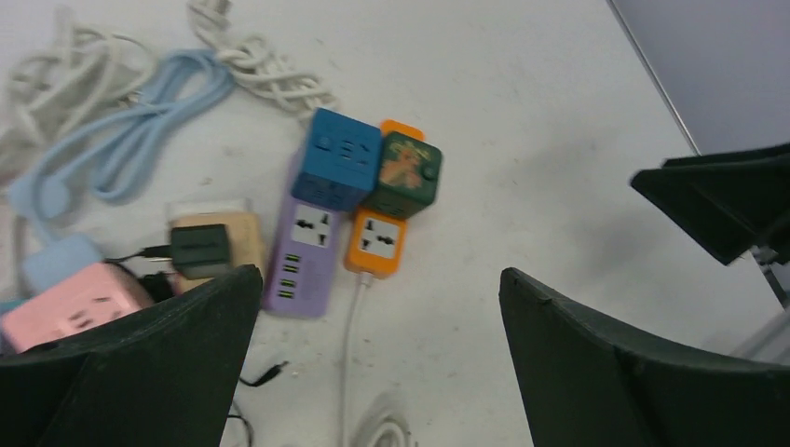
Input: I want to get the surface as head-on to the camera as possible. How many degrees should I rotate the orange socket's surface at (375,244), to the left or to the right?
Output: turn it 16 degrees left
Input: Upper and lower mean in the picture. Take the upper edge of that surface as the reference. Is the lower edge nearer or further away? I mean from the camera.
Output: nearer
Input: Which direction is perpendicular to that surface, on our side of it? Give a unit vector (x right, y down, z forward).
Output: (0.31, -0.21, -0.93)
